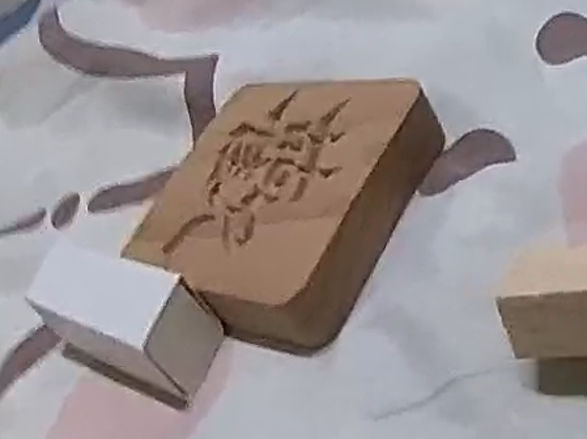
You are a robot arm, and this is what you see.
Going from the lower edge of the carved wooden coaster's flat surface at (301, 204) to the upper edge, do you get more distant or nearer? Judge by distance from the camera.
more distant

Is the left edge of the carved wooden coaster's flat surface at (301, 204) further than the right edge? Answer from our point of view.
yes

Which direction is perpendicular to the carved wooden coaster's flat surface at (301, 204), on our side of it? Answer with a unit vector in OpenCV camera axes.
[-0.52, -0.64, -0.56]

